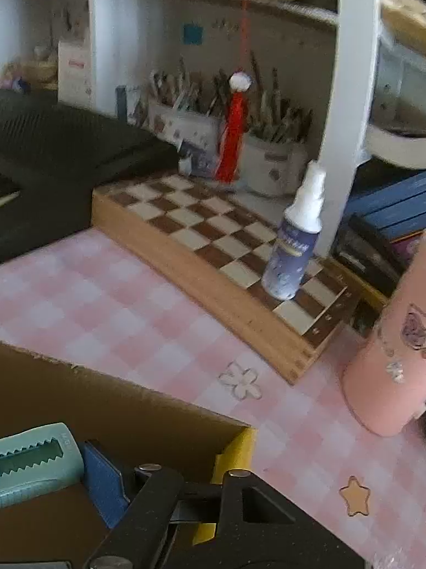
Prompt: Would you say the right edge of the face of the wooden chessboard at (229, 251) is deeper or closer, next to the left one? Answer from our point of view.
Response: Deeper.

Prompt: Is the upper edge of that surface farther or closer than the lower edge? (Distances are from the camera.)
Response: Farther.

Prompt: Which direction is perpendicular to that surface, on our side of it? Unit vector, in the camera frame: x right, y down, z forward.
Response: [0.26, -0.77, -0.58]

